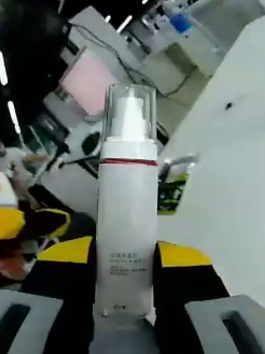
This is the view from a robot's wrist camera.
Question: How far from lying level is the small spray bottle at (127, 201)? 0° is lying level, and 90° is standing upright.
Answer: 35°

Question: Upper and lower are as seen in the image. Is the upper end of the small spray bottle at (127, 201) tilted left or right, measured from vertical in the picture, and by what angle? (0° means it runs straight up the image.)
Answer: Right by 3°

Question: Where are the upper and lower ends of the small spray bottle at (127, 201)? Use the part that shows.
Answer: (132, 85) and (121, 315)

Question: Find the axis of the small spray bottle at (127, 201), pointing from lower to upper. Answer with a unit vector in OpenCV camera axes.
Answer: [0.04, -0.99, 0.09]

